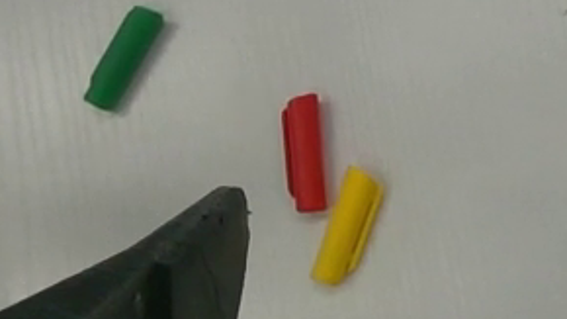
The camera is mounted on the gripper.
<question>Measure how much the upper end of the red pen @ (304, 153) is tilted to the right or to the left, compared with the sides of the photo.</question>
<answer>5° to the left</answer>
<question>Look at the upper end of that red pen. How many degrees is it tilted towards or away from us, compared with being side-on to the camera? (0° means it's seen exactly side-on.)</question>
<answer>6° away from us</answer>
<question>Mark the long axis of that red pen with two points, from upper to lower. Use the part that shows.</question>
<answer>(298, 95) and (309, 212)</answer>
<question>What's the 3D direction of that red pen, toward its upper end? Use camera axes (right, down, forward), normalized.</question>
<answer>[-0.09, -0.99, 0.09]</answer>
